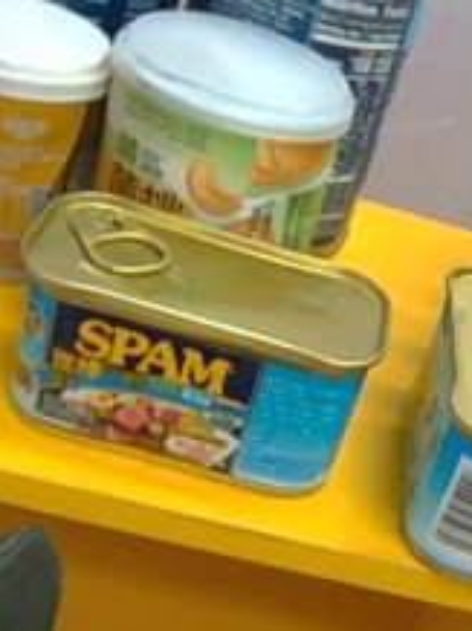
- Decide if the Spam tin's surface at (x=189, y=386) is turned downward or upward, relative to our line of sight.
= Downward
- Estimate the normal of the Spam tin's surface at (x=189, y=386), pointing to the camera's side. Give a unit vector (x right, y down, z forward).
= (-0.15, 0.45, -0.88)
